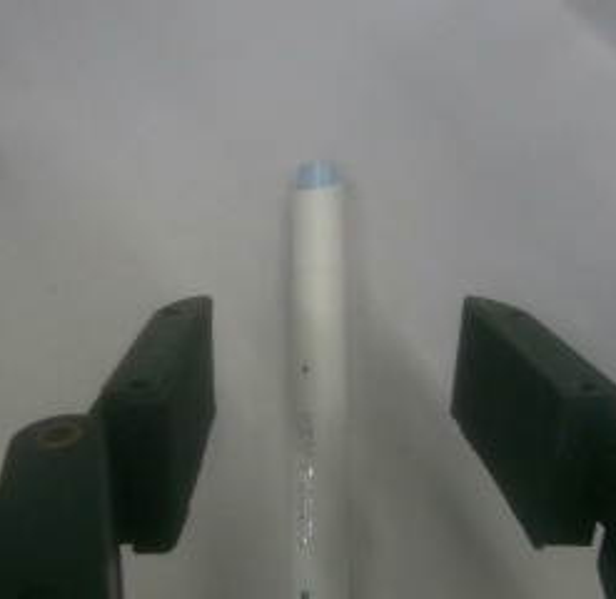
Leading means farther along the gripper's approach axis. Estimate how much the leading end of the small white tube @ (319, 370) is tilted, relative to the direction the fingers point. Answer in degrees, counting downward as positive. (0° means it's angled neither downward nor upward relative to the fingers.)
-64

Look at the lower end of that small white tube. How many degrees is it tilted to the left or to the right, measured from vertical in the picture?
1 deg to the right

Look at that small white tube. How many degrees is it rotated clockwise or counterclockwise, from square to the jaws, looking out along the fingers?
1 deg counterclockwise

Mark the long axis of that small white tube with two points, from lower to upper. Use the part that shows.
(323, 598) and (316, 163)

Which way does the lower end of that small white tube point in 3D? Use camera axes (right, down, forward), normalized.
(0.01, 0.99, -0.14)

